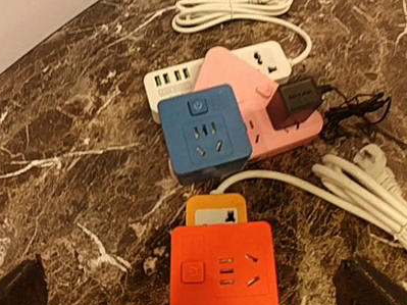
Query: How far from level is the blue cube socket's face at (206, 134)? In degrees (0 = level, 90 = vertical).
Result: 22 degrees.
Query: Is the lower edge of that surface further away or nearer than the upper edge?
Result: Nearer.
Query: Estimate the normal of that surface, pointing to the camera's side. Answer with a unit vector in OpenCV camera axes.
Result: [0.00, -0.23, -0.97]
